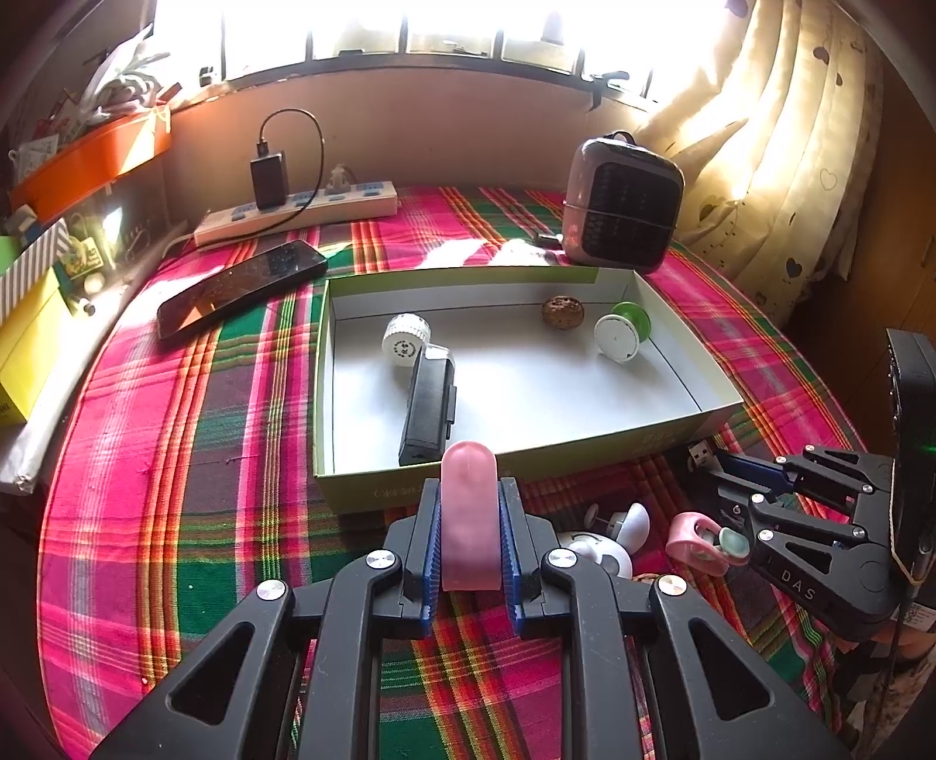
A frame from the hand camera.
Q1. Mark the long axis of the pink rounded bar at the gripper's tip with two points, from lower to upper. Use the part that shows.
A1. (472, 590) and (470, 441)

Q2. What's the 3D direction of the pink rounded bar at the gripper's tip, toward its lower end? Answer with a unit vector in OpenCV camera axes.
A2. x=0.01, y=0.83, z=-0.55

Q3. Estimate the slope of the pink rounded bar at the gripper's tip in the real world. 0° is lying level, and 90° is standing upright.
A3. 10°.

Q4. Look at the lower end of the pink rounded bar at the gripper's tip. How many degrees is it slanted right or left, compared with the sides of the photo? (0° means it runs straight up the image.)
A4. 1° right.

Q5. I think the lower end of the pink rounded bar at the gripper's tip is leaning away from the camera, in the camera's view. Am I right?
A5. No.

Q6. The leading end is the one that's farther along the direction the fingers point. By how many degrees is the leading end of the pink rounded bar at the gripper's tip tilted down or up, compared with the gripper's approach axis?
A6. 44° up.

